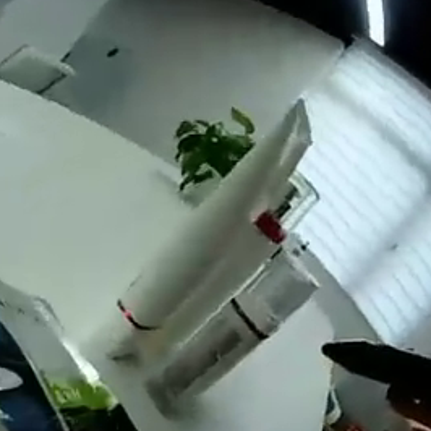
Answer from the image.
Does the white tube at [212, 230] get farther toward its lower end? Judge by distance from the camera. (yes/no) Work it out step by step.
Ends: lower [106, 350]; upper [311, 110]
Axis, upper to lower (right, down, forward): [-0.65, 0.75, 0.12]
Result: Yes.
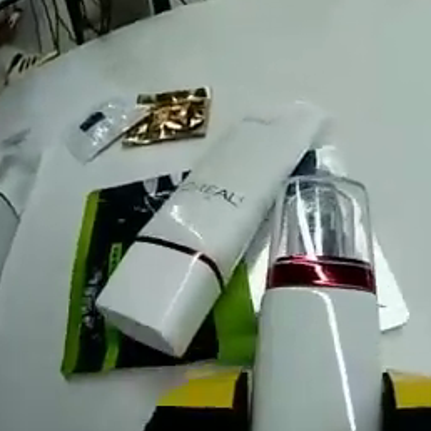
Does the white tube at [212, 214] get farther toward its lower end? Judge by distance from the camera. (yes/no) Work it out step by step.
Ends: lower [131, 338]; upper [302, 96]
Axis, upper to lower (right, down, forward): [-0.45, 0.64, -0.62]
Result: No.
